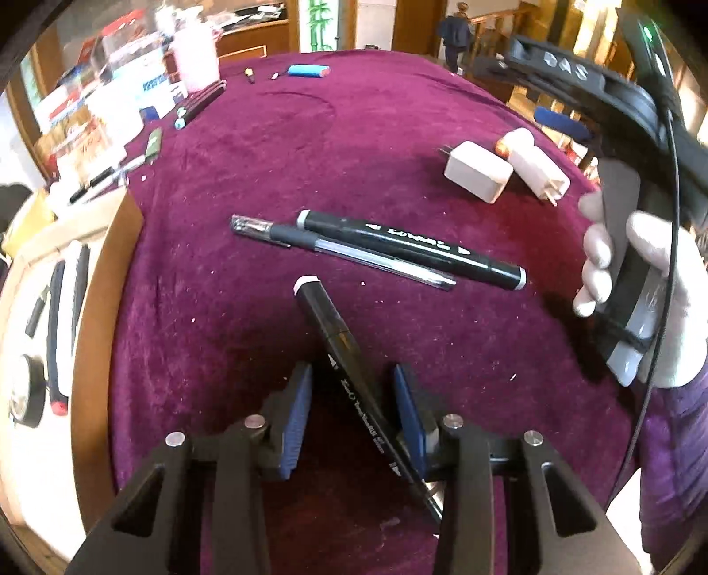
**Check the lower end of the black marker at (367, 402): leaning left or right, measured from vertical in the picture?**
right

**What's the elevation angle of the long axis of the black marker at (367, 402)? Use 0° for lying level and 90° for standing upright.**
2 degrees

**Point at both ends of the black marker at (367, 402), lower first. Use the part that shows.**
(436, 523) and (304, 275)

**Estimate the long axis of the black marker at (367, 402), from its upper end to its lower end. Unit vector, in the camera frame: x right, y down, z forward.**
x=0.45, y=0.76, z=-0.47

